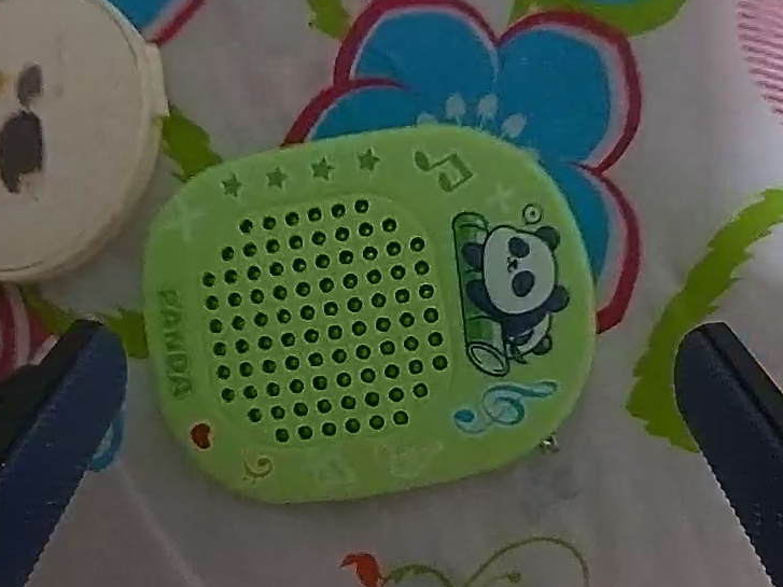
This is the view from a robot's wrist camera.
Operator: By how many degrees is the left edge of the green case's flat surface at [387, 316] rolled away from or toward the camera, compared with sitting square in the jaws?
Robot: Away by 2°
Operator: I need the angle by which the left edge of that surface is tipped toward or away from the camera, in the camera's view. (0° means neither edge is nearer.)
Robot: Away by 2°
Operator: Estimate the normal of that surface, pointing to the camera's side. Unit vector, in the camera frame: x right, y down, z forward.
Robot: [-0.04, -0.02, -1.00]
